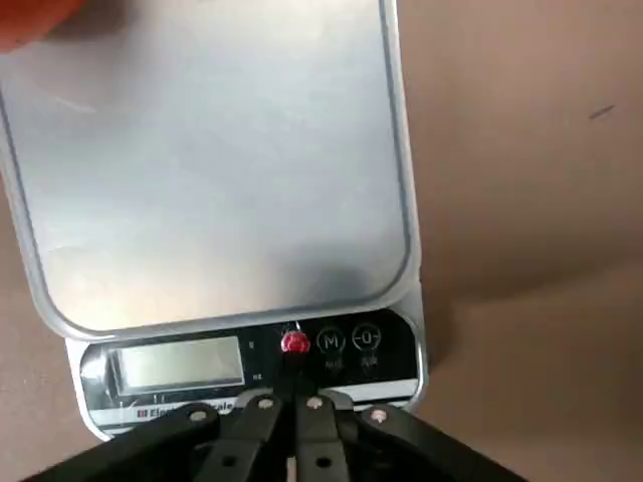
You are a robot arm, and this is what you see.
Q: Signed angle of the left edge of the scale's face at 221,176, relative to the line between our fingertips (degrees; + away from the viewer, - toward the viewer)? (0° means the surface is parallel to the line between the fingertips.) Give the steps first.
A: Normal (right, down, forward): (-0.01, 0.10, -0.99)
Line between the fingertips: (1.00, 0.00, -0.02)
Result: -1
